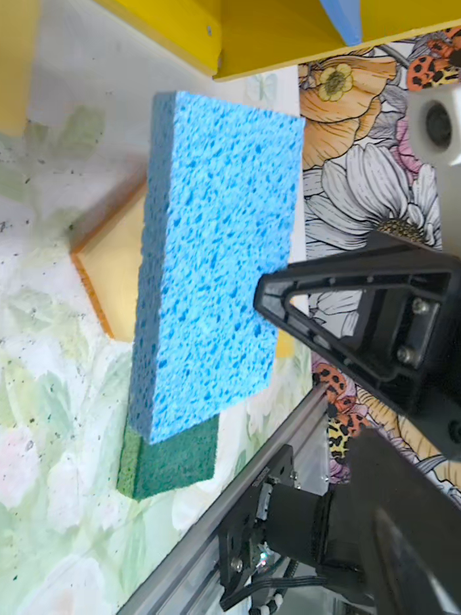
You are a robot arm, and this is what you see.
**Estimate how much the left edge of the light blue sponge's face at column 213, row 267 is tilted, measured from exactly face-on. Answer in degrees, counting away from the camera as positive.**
-48

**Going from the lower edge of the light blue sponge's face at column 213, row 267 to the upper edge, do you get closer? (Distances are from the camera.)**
yep

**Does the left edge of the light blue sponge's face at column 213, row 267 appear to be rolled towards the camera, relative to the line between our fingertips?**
yep

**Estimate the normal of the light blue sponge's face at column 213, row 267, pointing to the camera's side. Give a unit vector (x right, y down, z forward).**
[0.74, 0.29, -0.60]

